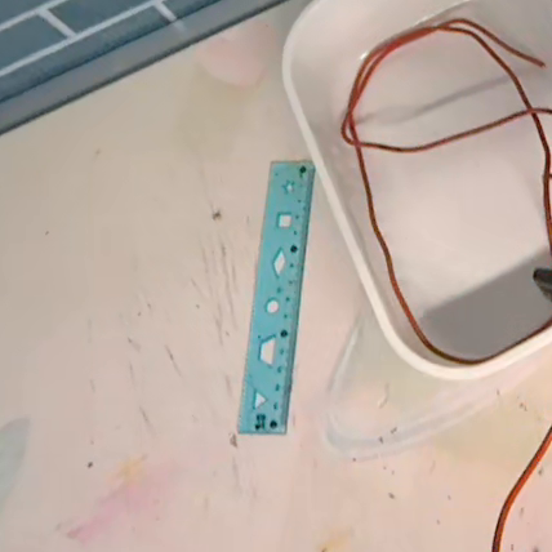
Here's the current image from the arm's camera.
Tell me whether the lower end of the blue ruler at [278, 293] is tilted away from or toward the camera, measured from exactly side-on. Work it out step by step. Ends: lower [262, 434]; upper [293, 161]
Axis, upper to lower (right, down, forward): x=-0.09, y=0.97, z=-0.20
Result: Toward the camera.
